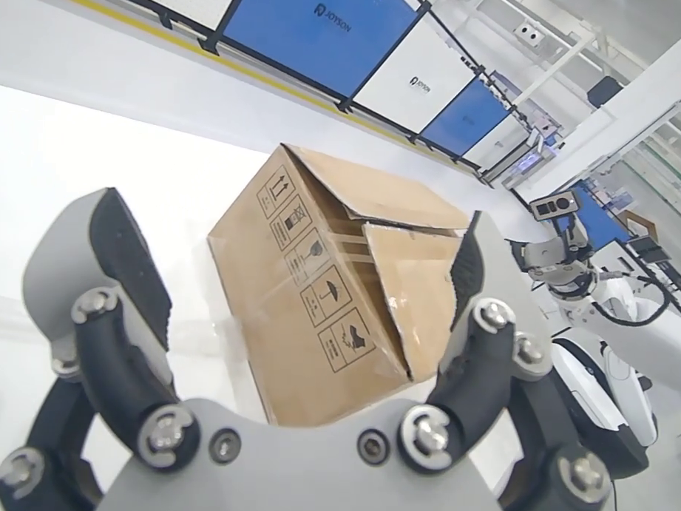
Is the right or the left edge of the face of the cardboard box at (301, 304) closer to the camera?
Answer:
Right.
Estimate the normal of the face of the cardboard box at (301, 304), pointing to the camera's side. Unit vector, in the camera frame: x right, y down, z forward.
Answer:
x=-0.62, y=0.01, z=-0.79
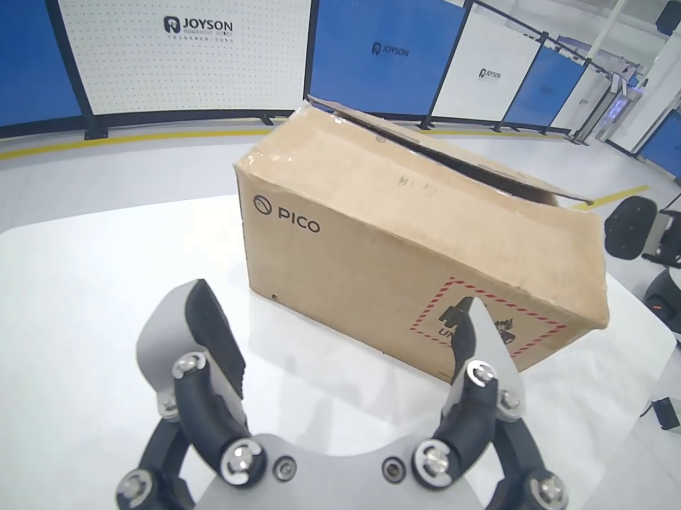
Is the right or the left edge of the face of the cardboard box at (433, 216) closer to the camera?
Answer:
Left.
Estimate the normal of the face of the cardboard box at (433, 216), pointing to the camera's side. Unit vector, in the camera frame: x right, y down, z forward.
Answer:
x=0.14, y=-0.62, z=-0.77
